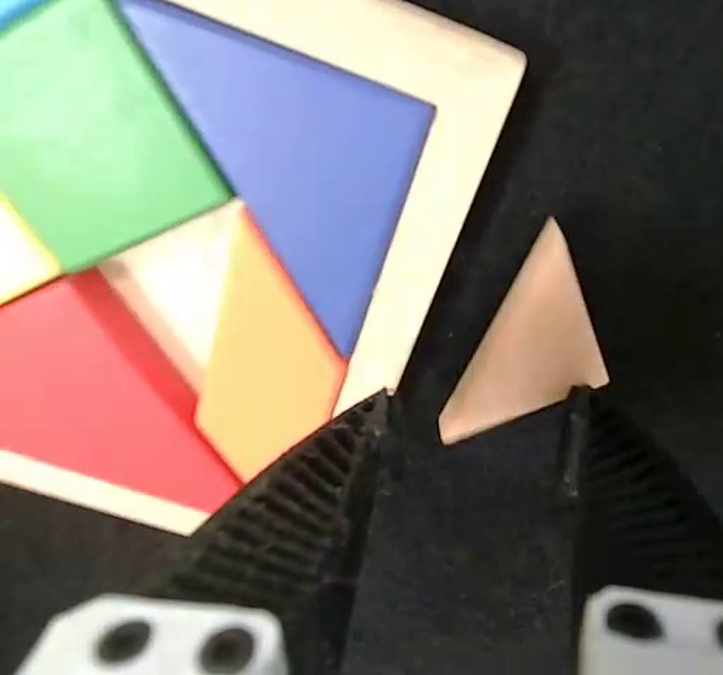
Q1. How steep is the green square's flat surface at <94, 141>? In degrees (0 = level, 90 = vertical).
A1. 1 degree.

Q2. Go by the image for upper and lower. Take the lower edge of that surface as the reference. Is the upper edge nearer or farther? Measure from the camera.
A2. Nearer.

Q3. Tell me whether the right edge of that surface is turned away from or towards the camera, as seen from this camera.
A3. Towards.

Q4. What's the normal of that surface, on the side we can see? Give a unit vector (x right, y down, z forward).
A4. [-0.19, 0.52, -0.83]

